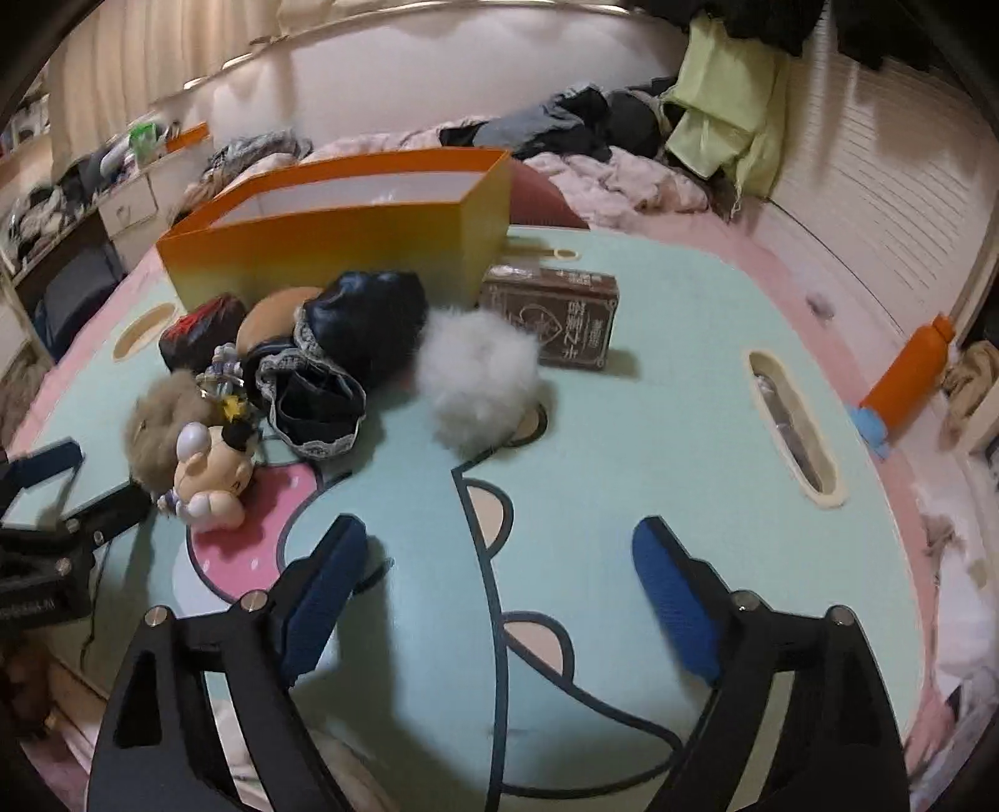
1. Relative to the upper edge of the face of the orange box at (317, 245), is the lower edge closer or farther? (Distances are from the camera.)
Farther.
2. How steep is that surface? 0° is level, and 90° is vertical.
88°.
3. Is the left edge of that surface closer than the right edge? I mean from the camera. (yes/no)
No.
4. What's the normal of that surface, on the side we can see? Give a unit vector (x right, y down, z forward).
[-0.19, 0.75, -0.64]
